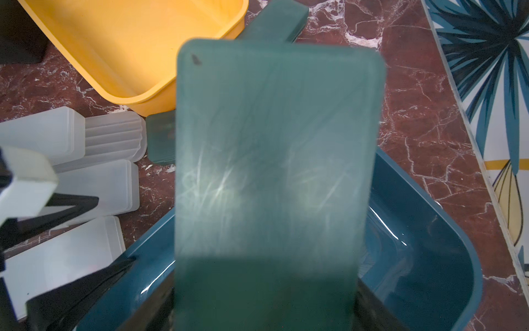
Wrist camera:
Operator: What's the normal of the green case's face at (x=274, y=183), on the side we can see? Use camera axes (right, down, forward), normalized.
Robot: [0.00, 0.12, -0.99]
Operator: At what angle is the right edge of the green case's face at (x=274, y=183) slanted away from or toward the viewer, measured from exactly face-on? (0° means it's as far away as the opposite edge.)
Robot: Away by 3°
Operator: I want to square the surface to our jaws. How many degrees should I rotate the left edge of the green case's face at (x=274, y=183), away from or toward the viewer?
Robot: Turn it toward the viewer by 1°
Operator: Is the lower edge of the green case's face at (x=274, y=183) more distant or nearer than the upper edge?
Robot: More distant
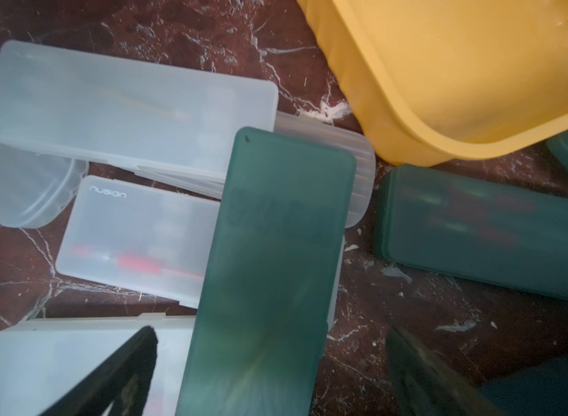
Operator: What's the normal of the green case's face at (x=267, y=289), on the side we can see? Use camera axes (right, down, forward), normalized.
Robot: [0.06, -0.03, -1.00]
